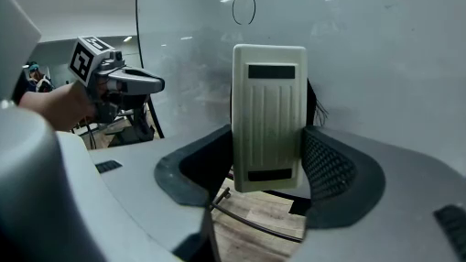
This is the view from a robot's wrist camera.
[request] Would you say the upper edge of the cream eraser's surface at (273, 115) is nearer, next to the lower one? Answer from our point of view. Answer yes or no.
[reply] yes
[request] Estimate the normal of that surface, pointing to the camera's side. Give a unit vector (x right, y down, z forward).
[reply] [-0.06, 0.36, -0.93]
